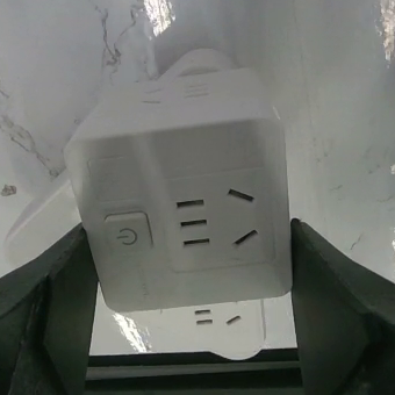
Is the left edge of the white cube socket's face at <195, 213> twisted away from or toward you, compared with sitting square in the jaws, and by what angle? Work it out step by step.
Normal (right, down, forward): x=0.02, y=0.46, z=-0.89
Line between the fingertips: x=1.00, y=-0.01, z=-0.01
Result: Toward by 1°
